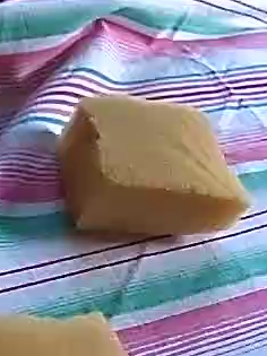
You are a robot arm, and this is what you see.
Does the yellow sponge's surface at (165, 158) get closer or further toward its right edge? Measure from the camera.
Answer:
further
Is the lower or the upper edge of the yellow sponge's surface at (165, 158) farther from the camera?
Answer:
the upper edge
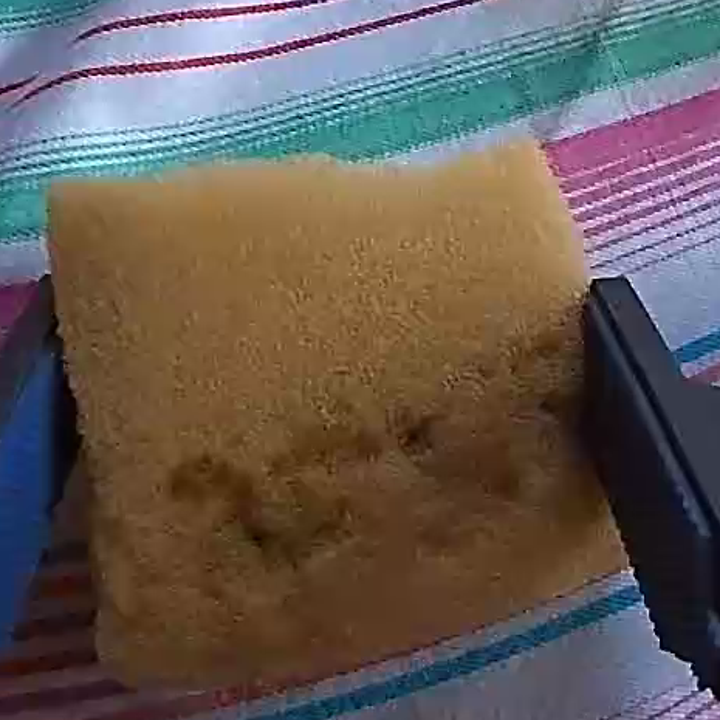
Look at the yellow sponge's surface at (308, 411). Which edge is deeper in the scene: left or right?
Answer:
the right edge
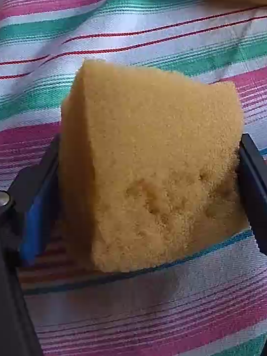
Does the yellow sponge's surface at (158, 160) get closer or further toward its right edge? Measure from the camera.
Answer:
further
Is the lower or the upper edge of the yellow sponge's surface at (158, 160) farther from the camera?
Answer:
the upper edge
